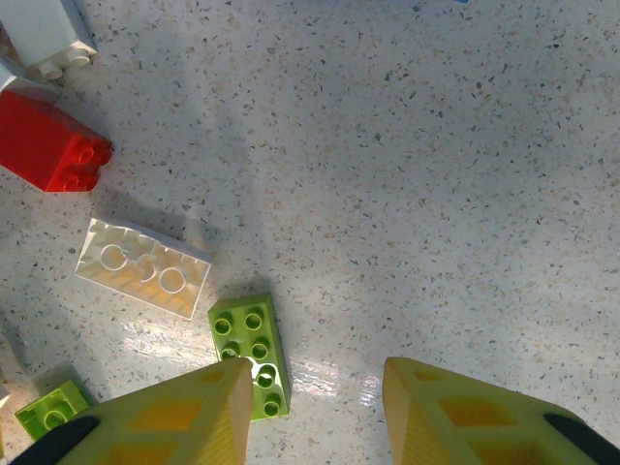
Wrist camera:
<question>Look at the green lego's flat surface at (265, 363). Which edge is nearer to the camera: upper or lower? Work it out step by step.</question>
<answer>Normal (right, down, forward): (-0.03, 0.11, -0.99)
Result: Upper</answer>
